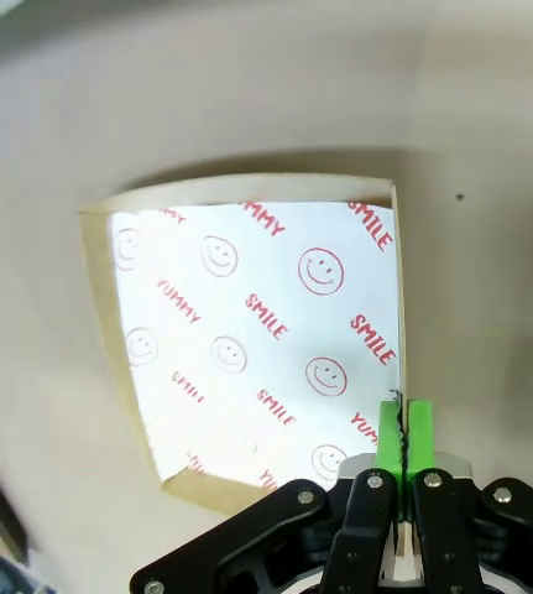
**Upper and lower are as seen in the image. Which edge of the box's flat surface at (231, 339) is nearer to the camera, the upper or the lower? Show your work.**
Normal (right, down, forward): x=-0.36, y=0.30, z=-0.88
Result: Upper

